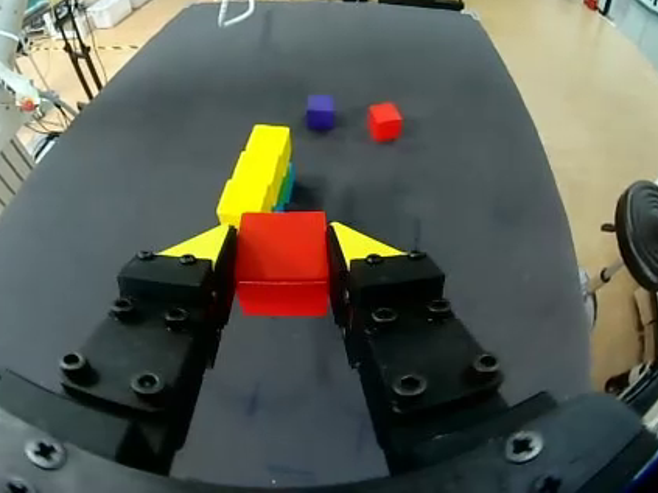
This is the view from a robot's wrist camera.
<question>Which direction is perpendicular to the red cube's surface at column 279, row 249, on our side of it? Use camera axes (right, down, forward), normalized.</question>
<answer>(0.05, -0.57, -0.82)</answer>
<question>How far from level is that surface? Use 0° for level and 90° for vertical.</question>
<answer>9 degrees.</answer>
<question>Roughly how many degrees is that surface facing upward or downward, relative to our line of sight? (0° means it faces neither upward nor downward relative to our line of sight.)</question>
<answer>34 degrees up.</answer>
